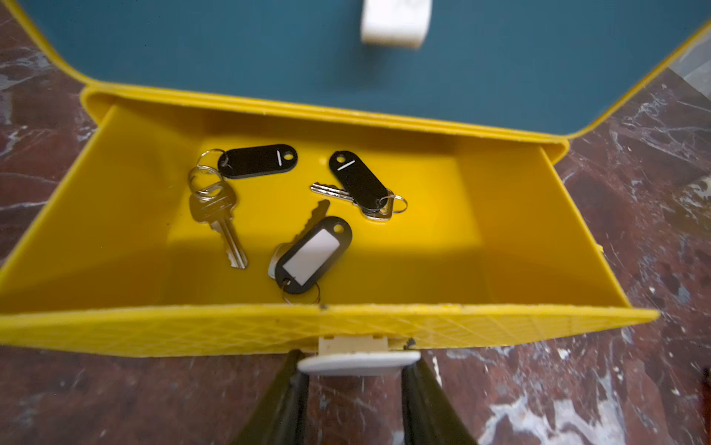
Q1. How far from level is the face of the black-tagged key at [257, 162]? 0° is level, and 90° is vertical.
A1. 6 deg

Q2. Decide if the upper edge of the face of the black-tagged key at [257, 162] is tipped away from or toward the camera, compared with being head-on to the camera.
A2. away from the camera

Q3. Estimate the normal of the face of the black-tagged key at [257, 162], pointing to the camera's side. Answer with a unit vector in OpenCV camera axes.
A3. (0.20, -0.41, -0.89)

